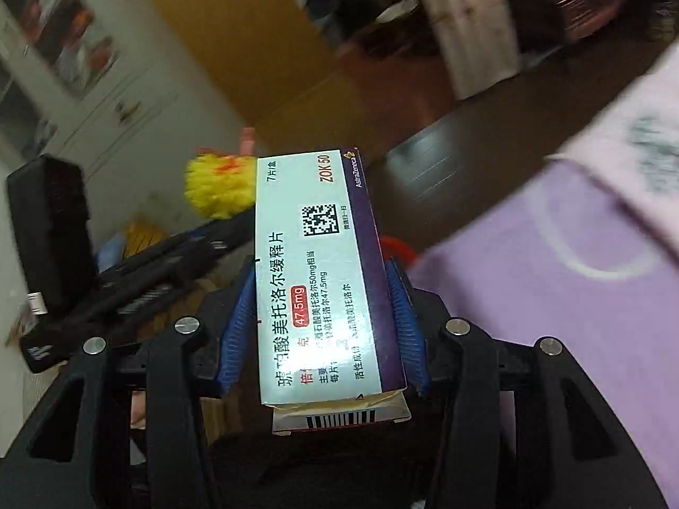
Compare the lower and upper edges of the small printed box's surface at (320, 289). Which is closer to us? lower
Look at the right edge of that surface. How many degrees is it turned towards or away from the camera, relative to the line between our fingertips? towards by 1 deg
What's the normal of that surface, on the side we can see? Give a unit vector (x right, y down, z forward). x=0.03, y=-0.45, z=-0.89
